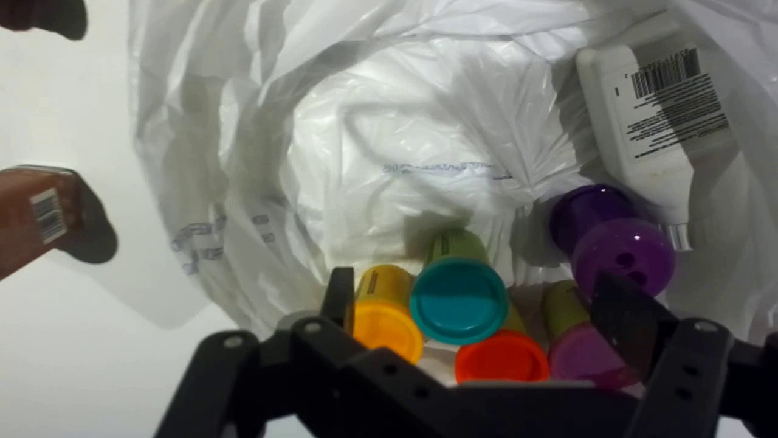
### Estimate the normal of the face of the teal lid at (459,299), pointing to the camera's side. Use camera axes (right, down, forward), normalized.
x=-0.15, y=0.15, z=-0.98

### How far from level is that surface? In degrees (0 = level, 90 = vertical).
17°

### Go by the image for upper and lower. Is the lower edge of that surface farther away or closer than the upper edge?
Farther away

